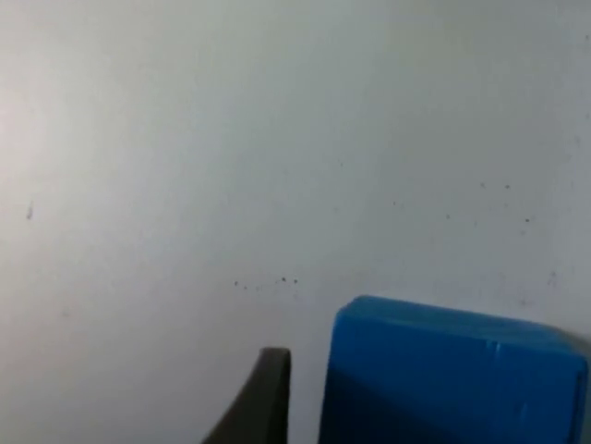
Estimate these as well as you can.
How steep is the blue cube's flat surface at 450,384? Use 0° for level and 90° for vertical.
1 deg
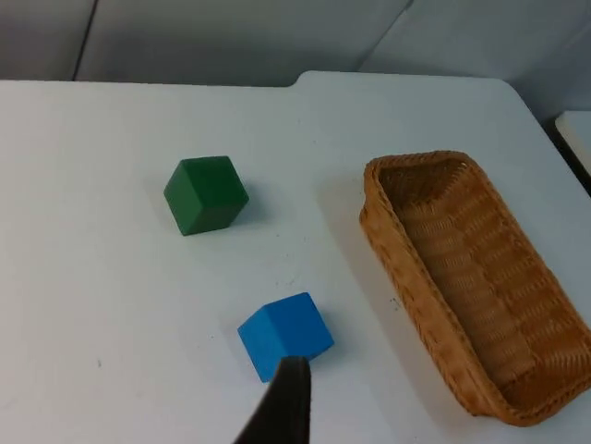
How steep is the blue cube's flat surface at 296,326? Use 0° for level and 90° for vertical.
0 deg
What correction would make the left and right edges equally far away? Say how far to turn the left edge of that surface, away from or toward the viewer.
Turn it 31 deg away from the viewer
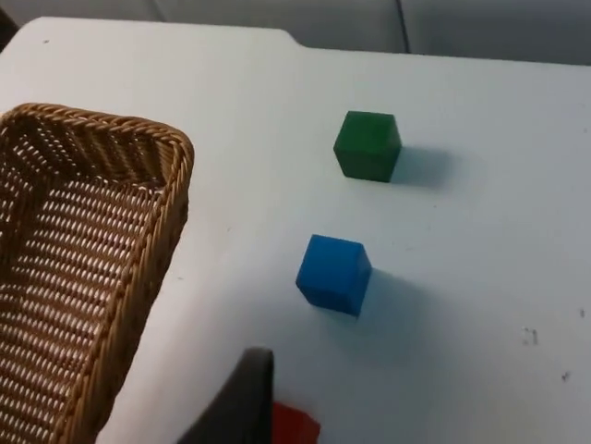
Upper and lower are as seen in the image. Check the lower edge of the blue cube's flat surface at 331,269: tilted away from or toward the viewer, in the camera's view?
Toward
